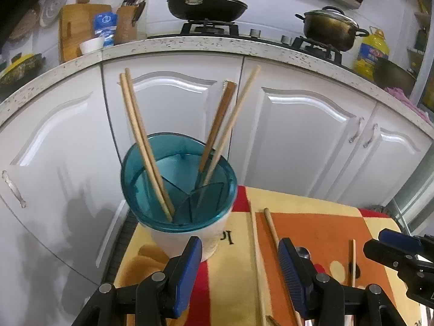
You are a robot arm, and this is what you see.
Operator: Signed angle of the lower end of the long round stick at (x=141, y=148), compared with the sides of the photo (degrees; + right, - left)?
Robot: 18
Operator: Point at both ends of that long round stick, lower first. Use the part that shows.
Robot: (x=170, y=221) and (x=122, y=73)
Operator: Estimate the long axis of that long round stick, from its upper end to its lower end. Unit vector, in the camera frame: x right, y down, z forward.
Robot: x=0.24, y=0.93, z=0.27
